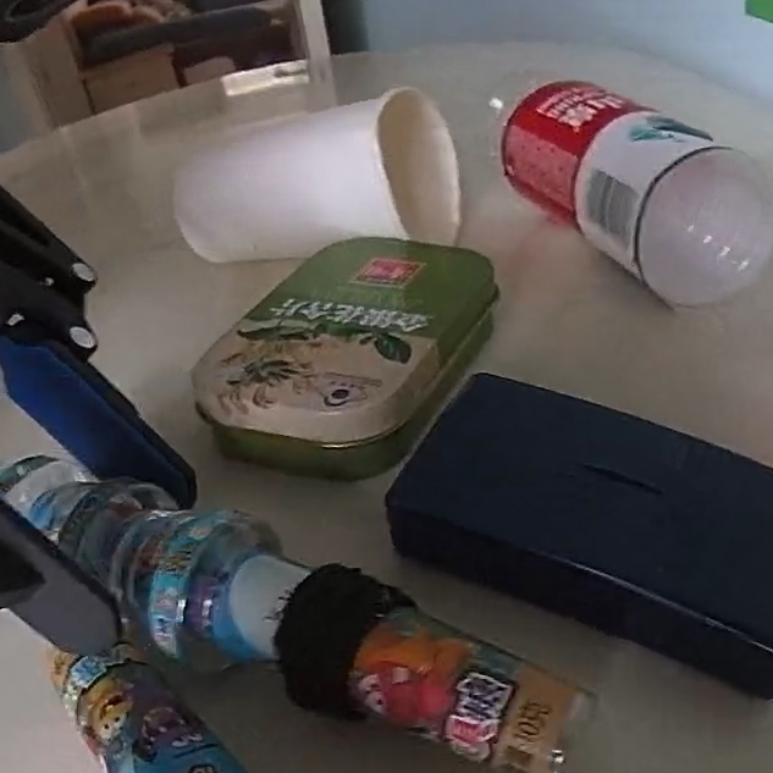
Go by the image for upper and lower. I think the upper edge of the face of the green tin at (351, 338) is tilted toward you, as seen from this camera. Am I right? No.
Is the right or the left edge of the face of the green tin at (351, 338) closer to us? Right.
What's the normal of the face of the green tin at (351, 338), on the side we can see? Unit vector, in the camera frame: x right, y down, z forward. (-0.09, -0.80, -0.59)
